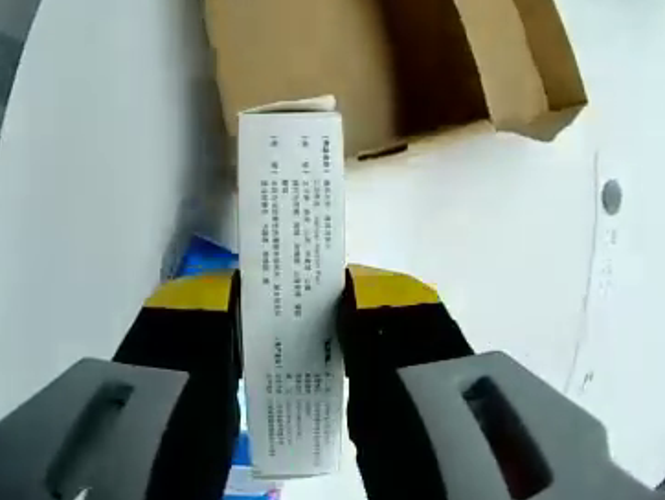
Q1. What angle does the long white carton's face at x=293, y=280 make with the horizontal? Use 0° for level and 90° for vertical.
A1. 4 deg

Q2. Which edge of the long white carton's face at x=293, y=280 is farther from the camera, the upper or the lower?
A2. the lower edge

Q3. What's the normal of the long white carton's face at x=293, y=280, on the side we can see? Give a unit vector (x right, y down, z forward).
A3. [0.15, 0.12, -0.98]

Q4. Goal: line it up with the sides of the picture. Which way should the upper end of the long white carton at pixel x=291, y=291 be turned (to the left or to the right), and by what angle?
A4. turn it 3 deg to the right

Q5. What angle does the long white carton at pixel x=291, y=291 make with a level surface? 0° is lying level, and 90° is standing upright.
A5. 0 deg

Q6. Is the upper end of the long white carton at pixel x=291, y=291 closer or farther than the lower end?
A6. closer

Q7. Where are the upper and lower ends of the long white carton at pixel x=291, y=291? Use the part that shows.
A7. x=282, y=99 and x=302, y=478

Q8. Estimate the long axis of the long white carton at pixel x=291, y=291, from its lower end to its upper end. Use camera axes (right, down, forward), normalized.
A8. [-0.06, -0.99, -0.12]

